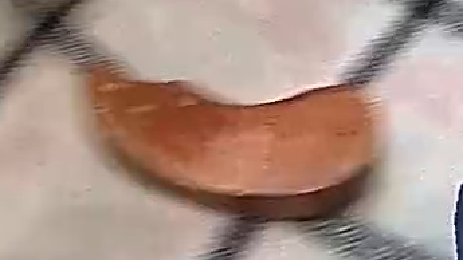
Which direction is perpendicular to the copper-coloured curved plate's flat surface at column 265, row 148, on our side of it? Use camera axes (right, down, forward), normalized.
x=-0.11, y=-0.48, z=-0.87
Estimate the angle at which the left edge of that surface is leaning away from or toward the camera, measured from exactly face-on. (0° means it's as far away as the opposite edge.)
5 deg away
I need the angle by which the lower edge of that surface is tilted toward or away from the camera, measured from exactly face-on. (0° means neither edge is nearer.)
27 deg toward
